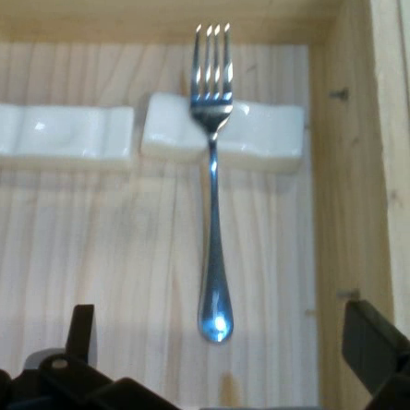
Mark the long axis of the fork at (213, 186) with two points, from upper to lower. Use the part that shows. (210, 24) and (216, 342)
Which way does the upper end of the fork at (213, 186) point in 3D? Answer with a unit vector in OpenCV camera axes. x=-0.02, y=-0.99, z=0.17
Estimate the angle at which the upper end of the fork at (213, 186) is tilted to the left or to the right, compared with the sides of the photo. to the left by 1 degree
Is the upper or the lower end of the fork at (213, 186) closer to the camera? the lower end
